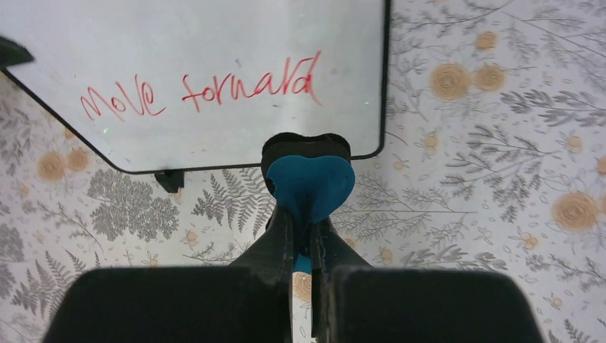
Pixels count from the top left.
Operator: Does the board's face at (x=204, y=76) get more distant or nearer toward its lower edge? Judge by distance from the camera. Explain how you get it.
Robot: Normal (right, down, forward): x=-0.07, y=0.80, z=-0.59
Result: more distant
